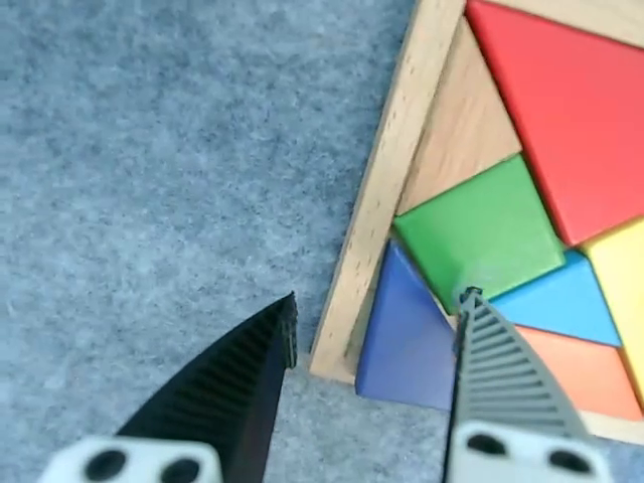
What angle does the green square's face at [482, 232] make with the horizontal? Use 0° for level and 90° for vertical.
3 degrees
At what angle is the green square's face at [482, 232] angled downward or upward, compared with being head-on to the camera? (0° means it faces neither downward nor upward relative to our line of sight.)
down by 22 degrees
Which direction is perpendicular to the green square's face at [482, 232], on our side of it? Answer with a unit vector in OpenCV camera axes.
(-0.01, 0.37, -0.93)
